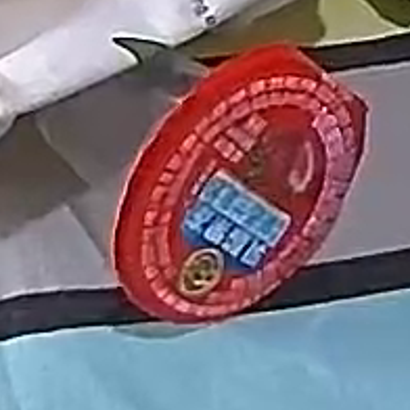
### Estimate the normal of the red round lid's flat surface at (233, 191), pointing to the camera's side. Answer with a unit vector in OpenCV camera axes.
(0.60, 0.47, -0.65)

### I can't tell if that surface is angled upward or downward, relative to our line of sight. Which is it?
down

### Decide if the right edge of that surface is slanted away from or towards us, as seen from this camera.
away

